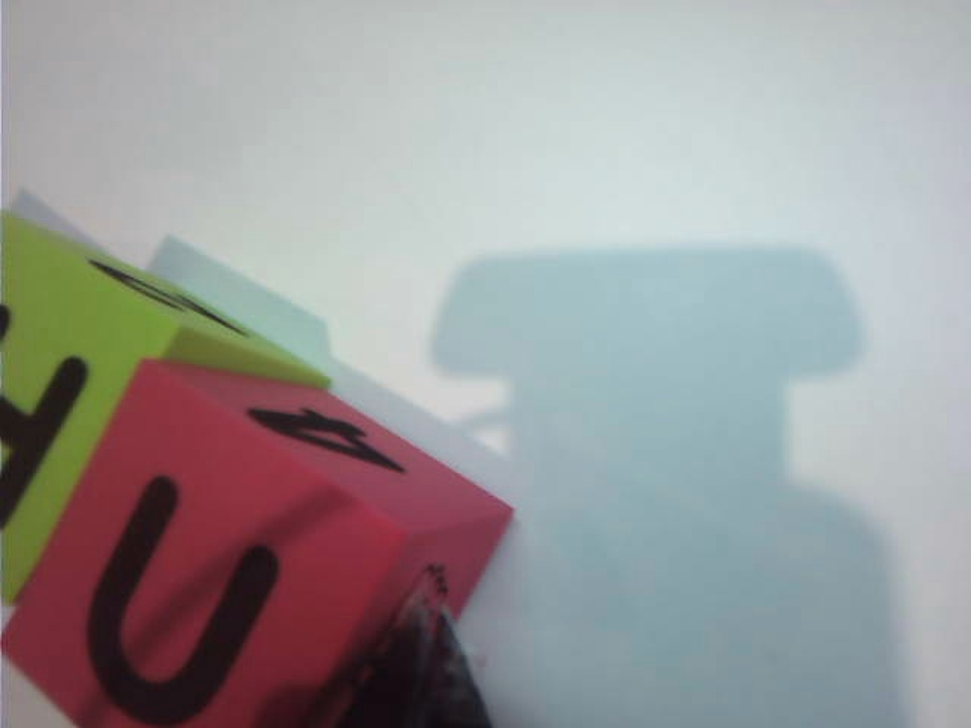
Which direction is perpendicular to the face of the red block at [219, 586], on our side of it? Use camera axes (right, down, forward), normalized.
[-0.29, -0.15, -0.94]
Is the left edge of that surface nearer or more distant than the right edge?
more distant
